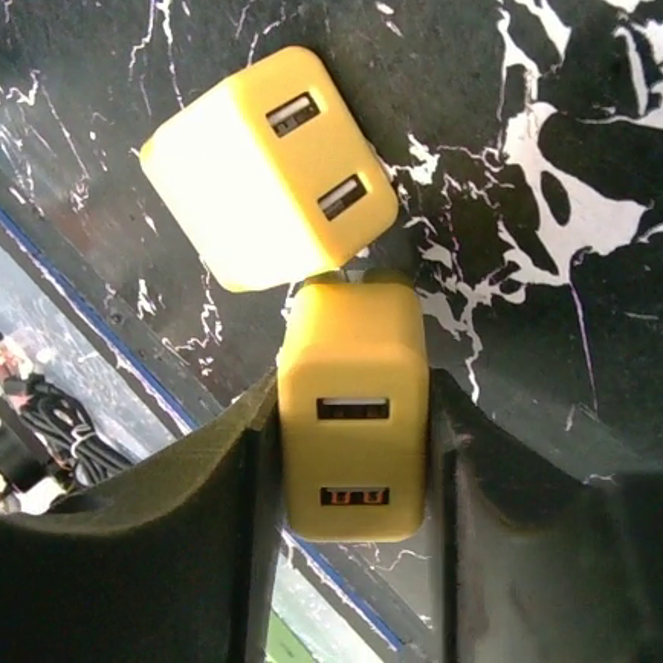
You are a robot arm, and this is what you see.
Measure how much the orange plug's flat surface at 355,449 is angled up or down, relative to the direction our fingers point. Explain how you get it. Normal (right, down, forward): x=-0.06, y=0.37, z=-0.93
Fingers: x=0.04, y=-0.79, z=0.61
Result: Up by 31 degrees.
